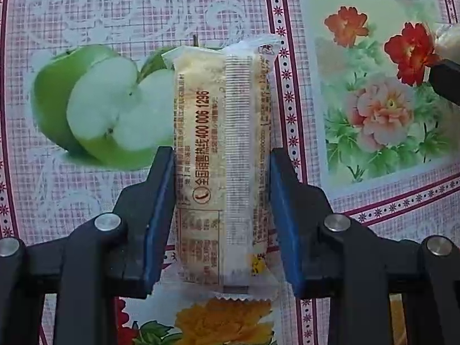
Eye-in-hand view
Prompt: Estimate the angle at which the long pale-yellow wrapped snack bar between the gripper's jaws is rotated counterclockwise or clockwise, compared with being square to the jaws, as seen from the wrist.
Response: 1 degree CW

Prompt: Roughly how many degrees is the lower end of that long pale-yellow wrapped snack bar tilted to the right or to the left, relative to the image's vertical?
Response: 1 degree left

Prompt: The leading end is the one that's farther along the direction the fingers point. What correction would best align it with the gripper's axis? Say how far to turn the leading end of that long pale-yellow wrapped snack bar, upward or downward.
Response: turn it 66 degrees down

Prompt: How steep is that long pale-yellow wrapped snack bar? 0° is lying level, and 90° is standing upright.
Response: 2 degrees

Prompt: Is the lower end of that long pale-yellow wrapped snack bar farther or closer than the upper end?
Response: farther

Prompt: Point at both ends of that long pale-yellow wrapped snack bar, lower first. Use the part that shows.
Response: column 219, row 292 and column 223, row 33

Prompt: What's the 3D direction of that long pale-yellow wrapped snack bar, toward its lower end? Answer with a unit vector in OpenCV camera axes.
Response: (-0.02, 0.99, 0.16)

